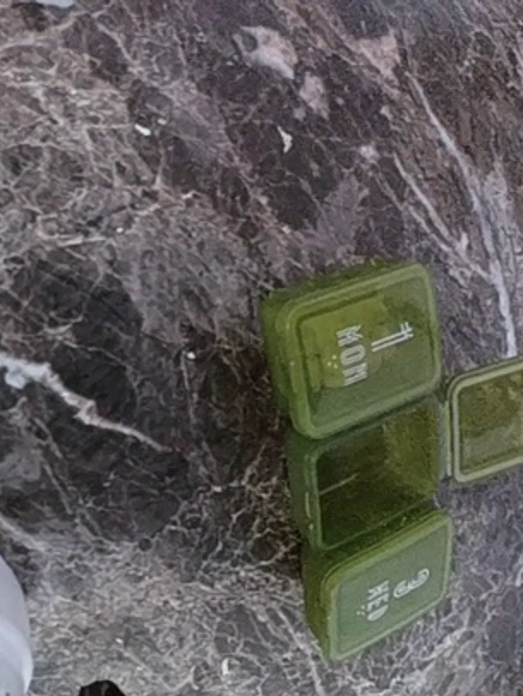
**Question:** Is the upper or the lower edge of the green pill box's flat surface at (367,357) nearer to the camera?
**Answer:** upper

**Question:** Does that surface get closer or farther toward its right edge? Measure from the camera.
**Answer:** farther

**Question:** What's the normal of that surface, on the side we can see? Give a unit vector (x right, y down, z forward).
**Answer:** (0.45, 0.16, -0.88)

